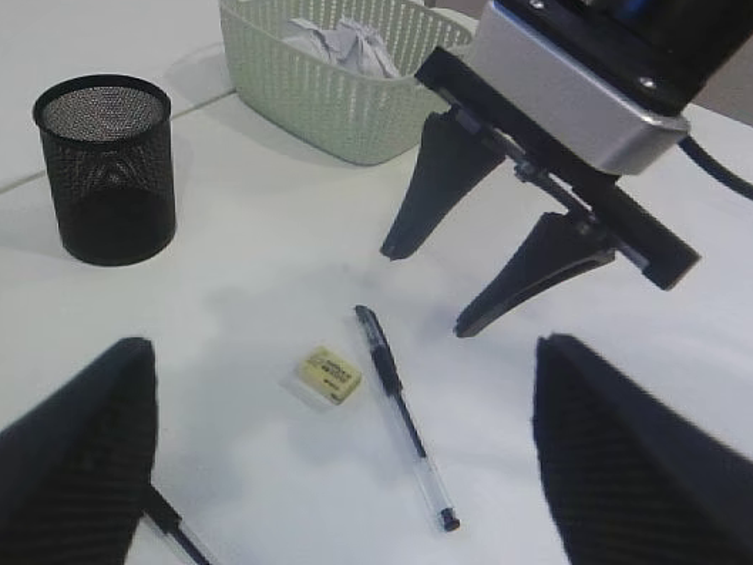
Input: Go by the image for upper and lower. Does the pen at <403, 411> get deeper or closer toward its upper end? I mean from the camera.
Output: deeper
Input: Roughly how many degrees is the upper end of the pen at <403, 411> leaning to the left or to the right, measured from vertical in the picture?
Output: 21 degrees left
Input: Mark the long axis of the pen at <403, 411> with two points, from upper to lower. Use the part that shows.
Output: <361, 304> and <450, 531>
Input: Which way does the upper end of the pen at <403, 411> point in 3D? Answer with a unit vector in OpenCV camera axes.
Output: (-0.31, -0.72, 0.62)
